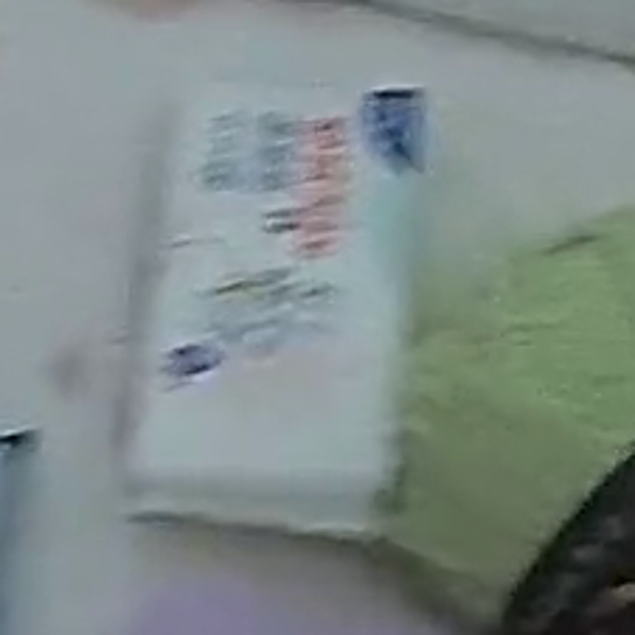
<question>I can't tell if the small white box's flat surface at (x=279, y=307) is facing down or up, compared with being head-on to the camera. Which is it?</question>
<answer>Up</answer>
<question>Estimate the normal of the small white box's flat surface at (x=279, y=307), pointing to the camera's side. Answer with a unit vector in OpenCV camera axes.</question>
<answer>x=0.07, y=-0.44, z=-0.90</answer>
